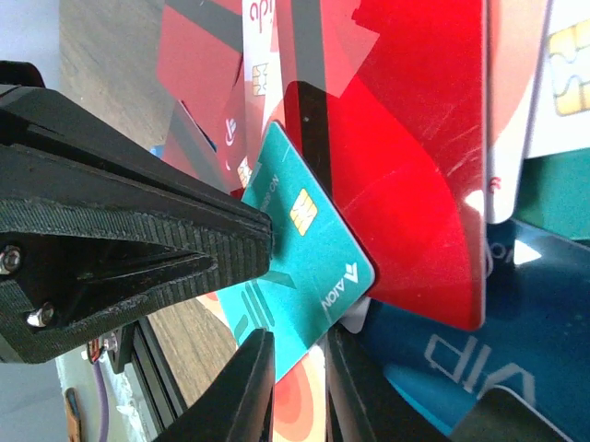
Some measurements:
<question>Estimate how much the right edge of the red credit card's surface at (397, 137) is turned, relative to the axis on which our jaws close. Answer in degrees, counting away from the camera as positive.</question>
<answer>-52</answer>
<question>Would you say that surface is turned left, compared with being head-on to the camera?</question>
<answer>Yes.</answer>
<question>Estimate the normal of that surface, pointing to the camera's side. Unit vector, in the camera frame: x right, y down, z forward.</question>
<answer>[-0.79, 0.15, -0.59]</answer>
